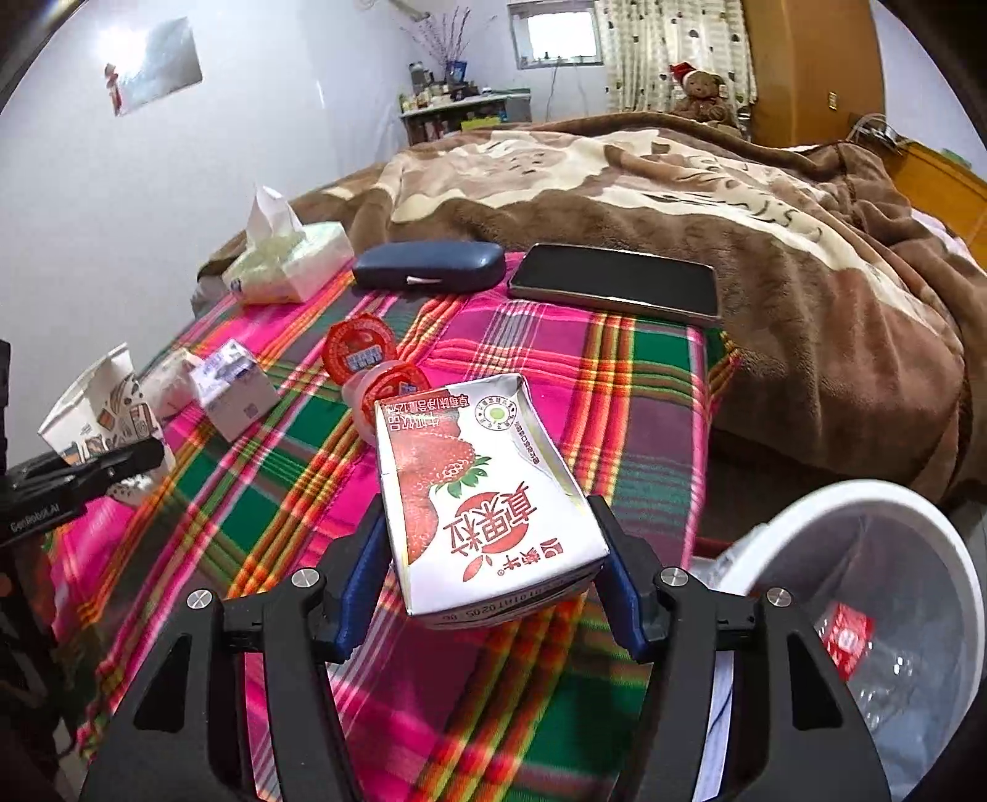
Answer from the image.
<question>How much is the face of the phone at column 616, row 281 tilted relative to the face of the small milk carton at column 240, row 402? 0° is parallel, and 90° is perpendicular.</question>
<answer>86 deg.</answer>
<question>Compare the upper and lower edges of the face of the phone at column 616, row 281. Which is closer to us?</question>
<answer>Lower.</answer>
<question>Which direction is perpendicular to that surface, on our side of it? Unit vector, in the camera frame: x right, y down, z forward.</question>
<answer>[-0.17, -0.62, -0.76]</answer>
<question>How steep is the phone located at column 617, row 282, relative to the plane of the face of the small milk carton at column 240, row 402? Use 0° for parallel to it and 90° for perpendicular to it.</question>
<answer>76 deg.</answer>
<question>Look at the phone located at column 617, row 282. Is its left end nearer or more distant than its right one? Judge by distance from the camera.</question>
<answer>More distant.</answer>
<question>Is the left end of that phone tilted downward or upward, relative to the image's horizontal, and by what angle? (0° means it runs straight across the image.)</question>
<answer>Up by 10 deg.</answer>
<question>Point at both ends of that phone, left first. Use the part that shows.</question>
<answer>column 509, row 267 and column 723, row 306</answer>
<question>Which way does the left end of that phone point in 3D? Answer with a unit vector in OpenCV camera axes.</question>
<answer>[-0.89, -0.24, 0.39]</answer>
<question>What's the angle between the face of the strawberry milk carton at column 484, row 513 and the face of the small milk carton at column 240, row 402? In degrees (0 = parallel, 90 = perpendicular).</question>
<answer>82 deg.</answer>
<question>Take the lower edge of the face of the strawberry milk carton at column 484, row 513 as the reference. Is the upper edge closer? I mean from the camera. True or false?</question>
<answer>False.</answer>
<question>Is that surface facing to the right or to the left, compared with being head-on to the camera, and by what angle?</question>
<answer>Left by 2 deg.</answer>
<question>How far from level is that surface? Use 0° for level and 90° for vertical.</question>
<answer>8 deg.</answer>
